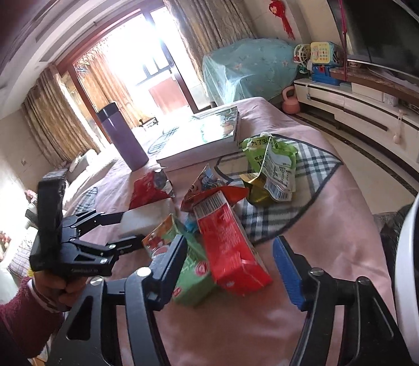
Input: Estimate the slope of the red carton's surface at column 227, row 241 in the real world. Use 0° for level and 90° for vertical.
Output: 6 degrees
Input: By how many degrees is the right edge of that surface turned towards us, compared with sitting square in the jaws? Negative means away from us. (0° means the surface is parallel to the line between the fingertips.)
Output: 26
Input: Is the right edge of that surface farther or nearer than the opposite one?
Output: Nearer
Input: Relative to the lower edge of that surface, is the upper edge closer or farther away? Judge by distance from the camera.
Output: Farther away
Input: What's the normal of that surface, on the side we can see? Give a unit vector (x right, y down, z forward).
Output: [-0.50, -0.69, -0.52]
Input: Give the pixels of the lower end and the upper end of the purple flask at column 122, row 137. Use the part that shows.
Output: column 141, row 167 and column 106, row 105
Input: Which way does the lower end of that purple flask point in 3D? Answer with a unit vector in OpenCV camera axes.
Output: [0.40, 0.78, 0.49]
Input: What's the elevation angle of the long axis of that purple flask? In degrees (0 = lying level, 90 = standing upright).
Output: 83 degrees
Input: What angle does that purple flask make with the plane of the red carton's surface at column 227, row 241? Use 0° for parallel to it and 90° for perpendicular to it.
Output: 82 degrees
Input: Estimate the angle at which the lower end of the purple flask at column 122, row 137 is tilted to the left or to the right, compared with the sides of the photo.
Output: 29 degrees right
